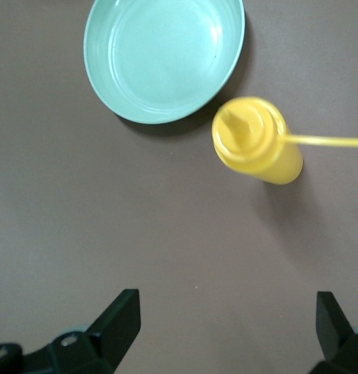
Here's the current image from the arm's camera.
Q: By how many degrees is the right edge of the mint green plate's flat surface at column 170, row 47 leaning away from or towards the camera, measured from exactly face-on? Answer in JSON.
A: {"direction": "towards", "degrees": 29}
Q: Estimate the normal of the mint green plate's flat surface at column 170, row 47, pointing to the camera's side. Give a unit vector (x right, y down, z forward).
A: (-0.44, -0.06, -0.90)
